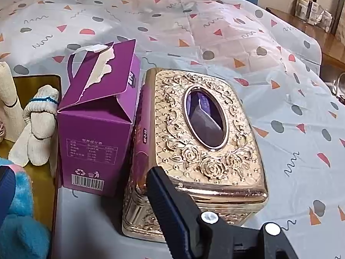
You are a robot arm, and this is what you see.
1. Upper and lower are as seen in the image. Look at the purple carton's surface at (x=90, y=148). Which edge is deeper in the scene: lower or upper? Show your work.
Normal (right, down, forward): x=0.08, y=0.69, z=-0.72
Result: Lower.
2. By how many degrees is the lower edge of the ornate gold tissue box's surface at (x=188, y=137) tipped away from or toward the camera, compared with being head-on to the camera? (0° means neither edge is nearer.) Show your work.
Normal (right, down, forward): x=0.24, y=-0.69, z=-0.68
Result: Toward by 44 degrees.
